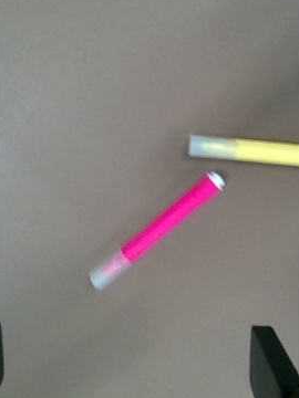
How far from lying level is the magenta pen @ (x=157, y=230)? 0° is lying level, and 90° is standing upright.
1°

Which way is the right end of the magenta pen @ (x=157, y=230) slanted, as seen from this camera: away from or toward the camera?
toward the camera

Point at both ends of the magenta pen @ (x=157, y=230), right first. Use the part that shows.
(x=220, y=177) and (x=92, y=285)

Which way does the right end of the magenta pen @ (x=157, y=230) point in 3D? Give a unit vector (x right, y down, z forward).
[0.74, -0.64, -0.21]

